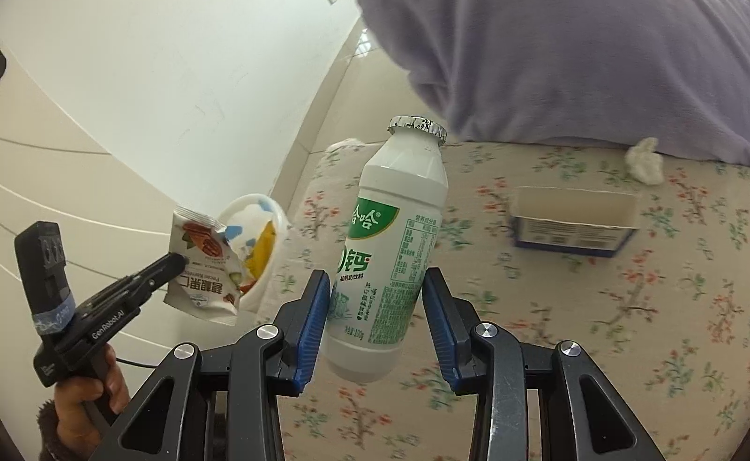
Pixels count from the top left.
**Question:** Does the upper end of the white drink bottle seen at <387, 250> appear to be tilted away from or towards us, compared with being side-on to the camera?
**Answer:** Towards

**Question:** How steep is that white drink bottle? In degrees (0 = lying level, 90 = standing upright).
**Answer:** 22 deg

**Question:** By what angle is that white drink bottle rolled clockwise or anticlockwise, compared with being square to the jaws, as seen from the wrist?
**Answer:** Clockwise by 15 deg

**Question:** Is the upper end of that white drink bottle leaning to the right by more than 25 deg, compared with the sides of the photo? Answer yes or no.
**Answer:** No

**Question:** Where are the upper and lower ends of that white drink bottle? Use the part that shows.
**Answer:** <421, 117> and <351, 381>

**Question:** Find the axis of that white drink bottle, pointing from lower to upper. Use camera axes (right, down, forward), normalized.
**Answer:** (0.25, -0.96, -0.12)

